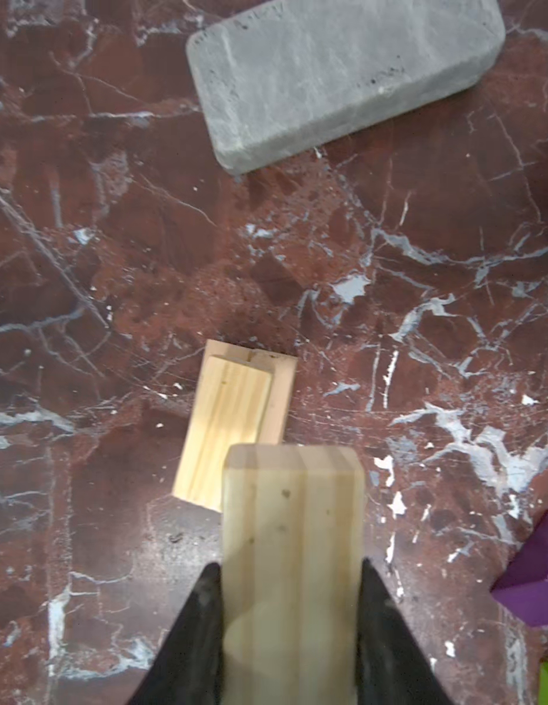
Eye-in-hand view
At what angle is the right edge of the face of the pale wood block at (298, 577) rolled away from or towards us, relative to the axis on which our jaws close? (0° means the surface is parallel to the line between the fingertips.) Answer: 0°
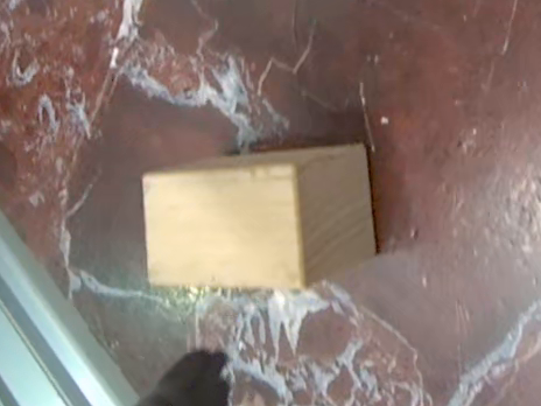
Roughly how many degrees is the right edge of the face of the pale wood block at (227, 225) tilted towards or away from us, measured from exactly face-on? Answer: Towards us by 49°
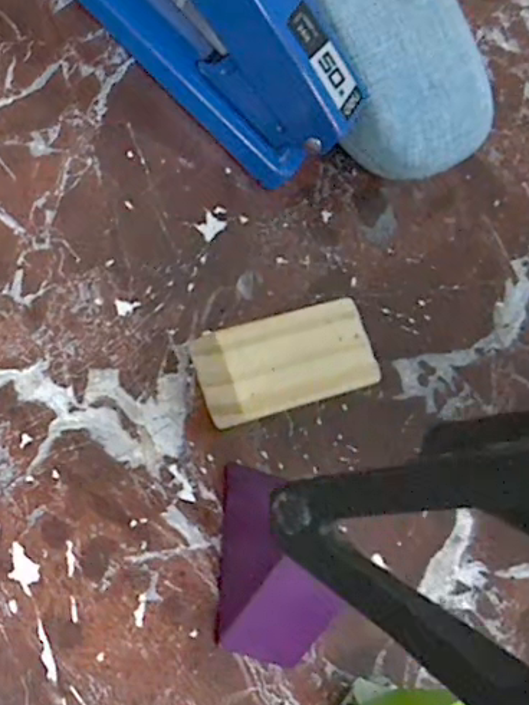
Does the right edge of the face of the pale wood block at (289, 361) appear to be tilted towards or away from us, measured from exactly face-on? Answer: Away from us
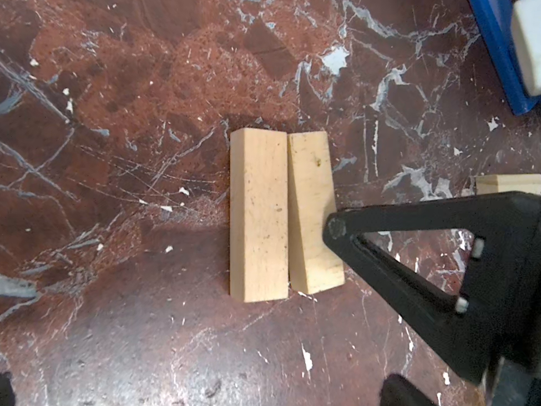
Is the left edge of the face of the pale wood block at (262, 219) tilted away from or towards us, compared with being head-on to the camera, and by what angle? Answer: Towards us by 34°
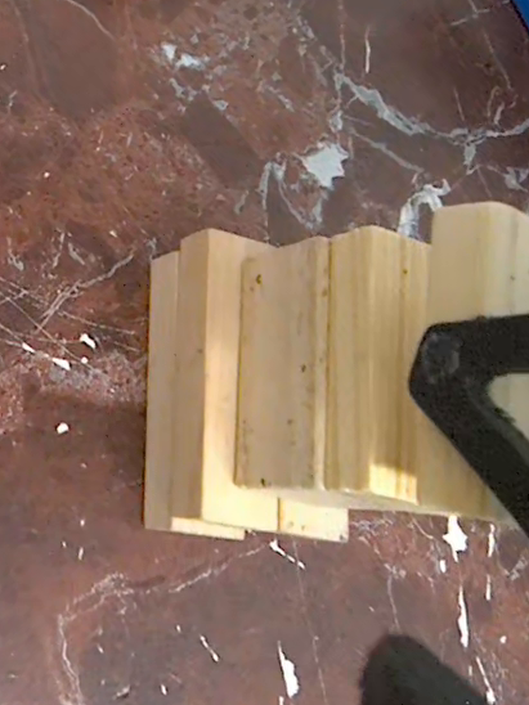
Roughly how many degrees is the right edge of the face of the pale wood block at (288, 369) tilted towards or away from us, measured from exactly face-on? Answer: Towards us by 47°
